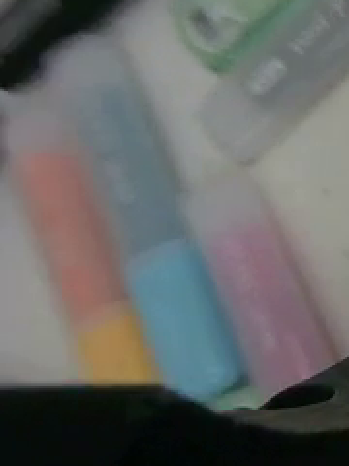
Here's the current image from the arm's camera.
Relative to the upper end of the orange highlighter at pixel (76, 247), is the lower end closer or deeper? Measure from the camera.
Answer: closer
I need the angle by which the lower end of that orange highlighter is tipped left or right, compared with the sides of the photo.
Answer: right by 20 degrees
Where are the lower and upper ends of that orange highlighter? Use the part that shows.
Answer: (129, 394) and (20, 94)
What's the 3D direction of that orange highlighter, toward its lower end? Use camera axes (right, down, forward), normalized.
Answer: [0.32, 0.89, -0.31]
